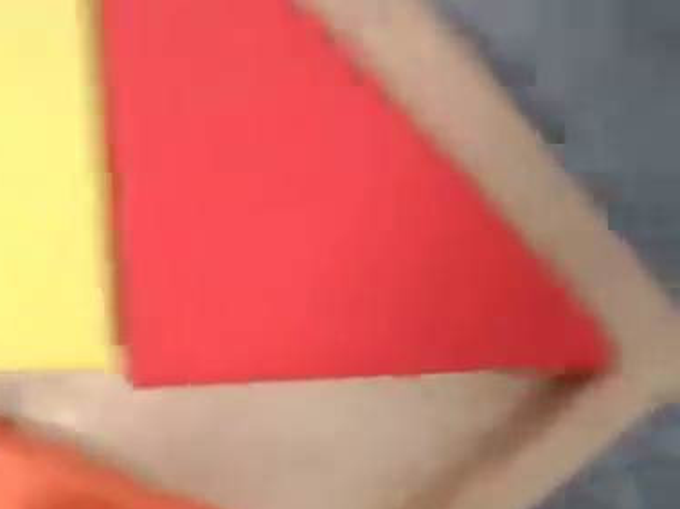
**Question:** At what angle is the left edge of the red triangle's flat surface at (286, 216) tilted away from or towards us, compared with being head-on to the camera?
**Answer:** 13 degrees towards.

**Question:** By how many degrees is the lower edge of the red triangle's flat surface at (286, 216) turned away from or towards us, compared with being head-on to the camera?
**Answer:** 7 degrees away.

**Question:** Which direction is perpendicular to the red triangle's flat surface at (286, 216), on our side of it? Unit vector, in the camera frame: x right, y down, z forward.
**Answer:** (0.28, 0.17, -0.94)

